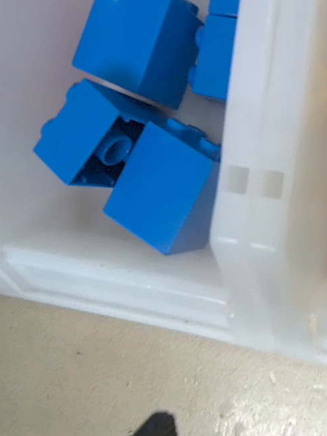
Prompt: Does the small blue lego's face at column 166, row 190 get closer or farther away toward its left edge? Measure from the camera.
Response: farther away

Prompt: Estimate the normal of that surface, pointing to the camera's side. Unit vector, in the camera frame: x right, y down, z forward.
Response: x=-0.48, y=0.04, z=-0.88

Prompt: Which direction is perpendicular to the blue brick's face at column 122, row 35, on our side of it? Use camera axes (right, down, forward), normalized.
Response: x=-0.48, y=0.02, z=-0.87

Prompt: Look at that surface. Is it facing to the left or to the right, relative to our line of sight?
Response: left

